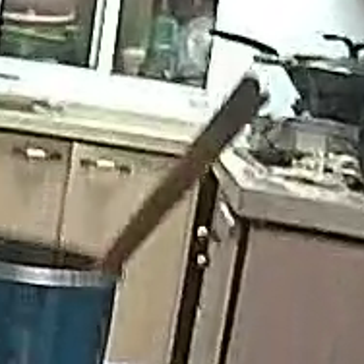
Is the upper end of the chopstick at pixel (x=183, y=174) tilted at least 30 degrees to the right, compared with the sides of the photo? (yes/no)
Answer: Yes
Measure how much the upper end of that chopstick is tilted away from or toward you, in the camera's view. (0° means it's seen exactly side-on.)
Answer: Toward by 5 degrees
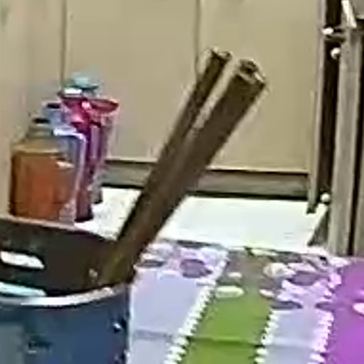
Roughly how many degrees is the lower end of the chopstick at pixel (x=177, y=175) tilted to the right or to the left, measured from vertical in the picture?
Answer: Left by 35 degrees
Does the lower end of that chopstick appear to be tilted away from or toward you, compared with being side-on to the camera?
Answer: Away
